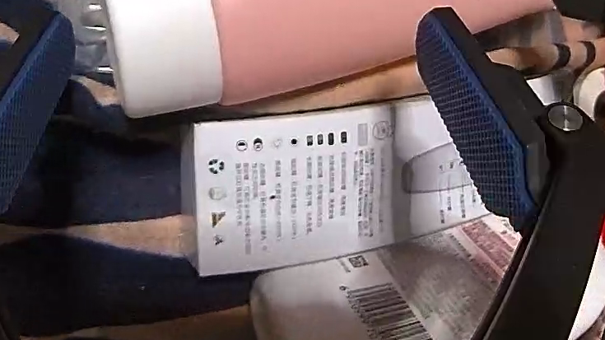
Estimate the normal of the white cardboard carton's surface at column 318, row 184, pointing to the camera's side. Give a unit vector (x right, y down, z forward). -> (0.38, 0.19, -0.90)
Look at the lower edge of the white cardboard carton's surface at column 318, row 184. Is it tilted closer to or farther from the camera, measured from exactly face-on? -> Farther.
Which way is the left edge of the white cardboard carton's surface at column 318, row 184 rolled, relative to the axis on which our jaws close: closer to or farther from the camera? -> Closer.
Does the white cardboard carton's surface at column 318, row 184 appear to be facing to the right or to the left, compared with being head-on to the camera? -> Right.
